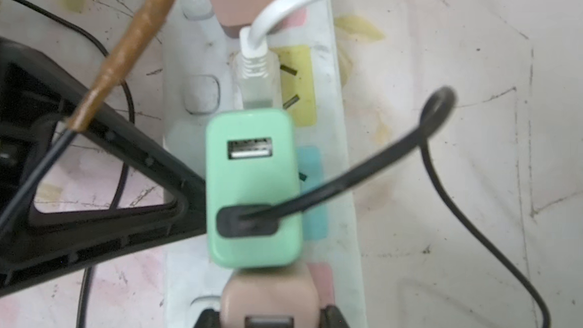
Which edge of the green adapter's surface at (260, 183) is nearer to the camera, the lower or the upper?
the lower edge
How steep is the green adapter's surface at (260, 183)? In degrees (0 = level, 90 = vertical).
6 deg
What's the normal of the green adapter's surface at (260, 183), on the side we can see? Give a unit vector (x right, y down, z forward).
x=-0.02, y=-0.23, z=-0.97
